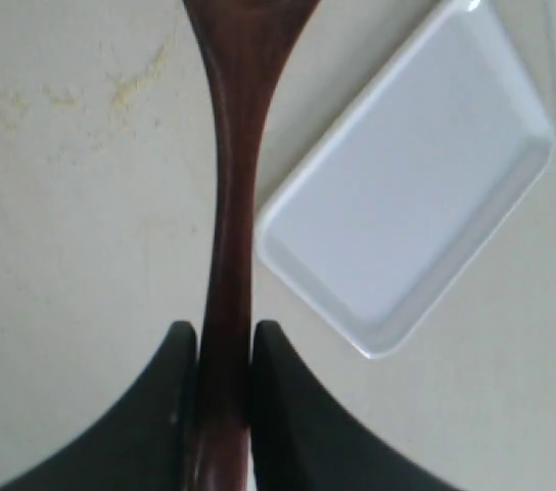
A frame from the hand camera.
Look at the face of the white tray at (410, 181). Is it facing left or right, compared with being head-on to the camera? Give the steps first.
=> Normal (right, down, forward): x=0.52, y=0.29, z=-0.80
Result: Right
